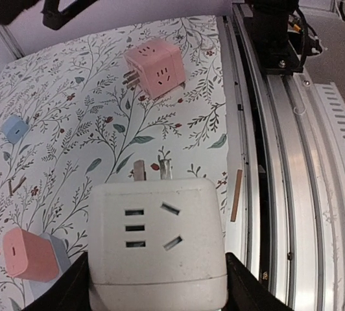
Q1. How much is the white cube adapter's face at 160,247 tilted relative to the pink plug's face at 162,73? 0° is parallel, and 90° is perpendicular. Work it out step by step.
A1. Normal (right, down, forward): x=0.04, y=-0.40, z=-0.91
Other normal: x=0.54, y=0.63, z=-0.55
Result: 75 degrees

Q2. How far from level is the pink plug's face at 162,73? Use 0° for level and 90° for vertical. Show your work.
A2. Normal (right, down, forward): x=0.54, y=0.63, z=-0.55
Up: x=-0.18, y=-0.54, z=-0.82
Result: 89 degrees

